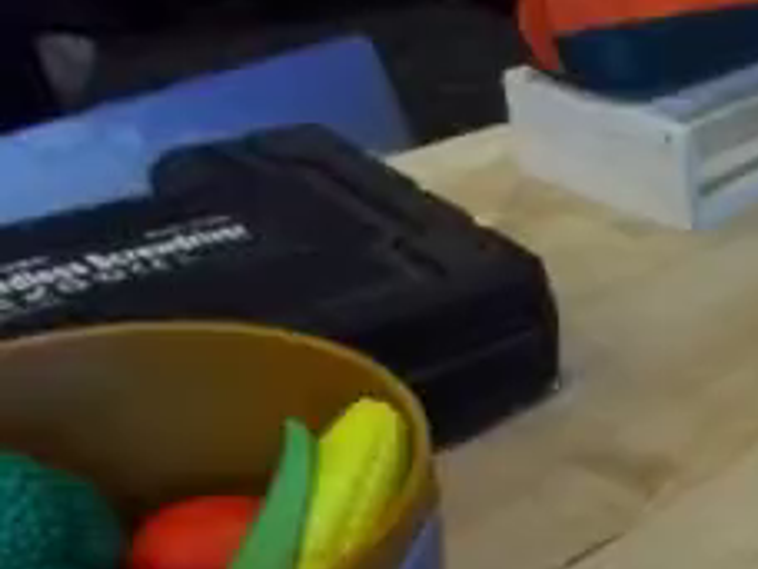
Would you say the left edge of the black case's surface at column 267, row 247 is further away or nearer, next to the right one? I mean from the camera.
Further away.
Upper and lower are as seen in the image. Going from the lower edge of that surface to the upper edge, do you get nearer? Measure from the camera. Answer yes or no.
No.
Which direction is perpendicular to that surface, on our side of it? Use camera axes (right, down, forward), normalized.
x=-0.16, y=-0.88, z=-0.45
